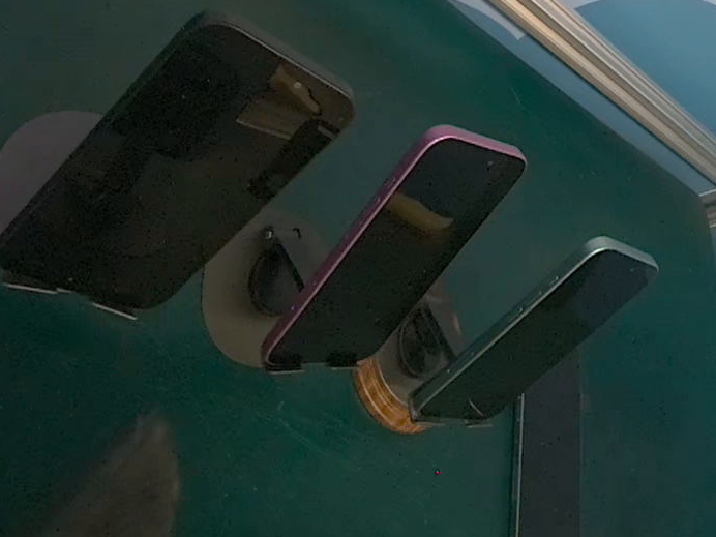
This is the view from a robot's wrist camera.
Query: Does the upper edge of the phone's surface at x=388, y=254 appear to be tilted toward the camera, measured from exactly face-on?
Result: Yes.
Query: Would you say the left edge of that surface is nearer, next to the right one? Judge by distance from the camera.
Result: Yes.
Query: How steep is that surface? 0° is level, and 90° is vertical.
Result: 62°.
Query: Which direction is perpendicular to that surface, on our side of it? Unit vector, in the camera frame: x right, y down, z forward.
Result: (0.35, 0.77, -0.54)
